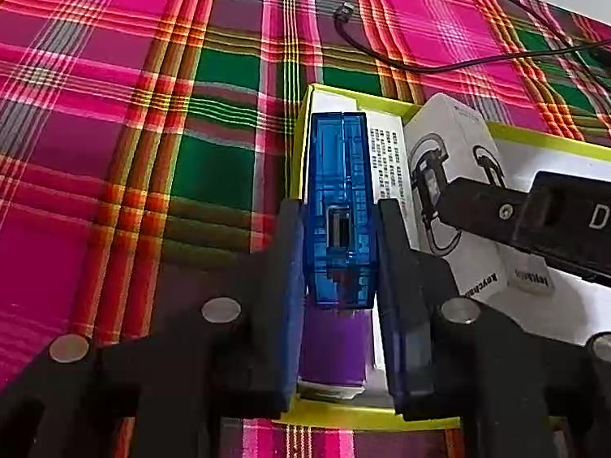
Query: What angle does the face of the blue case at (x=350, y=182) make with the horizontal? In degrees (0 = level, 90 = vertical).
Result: 19°
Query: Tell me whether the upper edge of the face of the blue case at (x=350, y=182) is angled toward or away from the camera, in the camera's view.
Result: away
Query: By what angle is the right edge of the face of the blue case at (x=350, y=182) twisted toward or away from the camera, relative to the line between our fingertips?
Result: toward by 3°
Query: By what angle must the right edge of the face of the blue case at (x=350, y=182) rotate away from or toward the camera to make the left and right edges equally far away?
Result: turn it away from the camera by 2°
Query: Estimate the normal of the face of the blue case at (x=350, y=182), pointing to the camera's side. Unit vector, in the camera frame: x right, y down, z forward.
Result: [-0.10, -0.56, -0.82]
